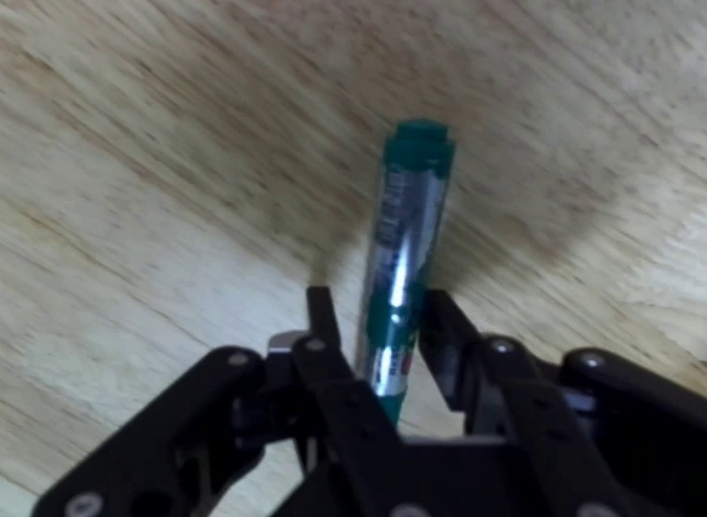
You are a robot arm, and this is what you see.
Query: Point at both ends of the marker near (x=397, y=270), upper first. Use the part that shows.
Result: (x=422, y=120) and (x=373, y=419)
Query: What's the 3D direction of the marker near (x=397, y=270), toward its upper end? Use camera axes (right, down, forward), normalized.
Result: [0.12, -0.93, -0.35]
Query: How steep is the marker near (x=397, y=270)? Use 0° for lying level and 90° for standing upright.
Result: 0°
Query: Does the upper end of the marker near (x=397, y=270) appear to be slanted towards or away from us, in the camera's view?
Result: towards us
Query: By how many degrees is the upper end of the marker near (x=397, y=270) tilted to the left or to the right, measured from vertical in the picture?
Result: 9° to the right
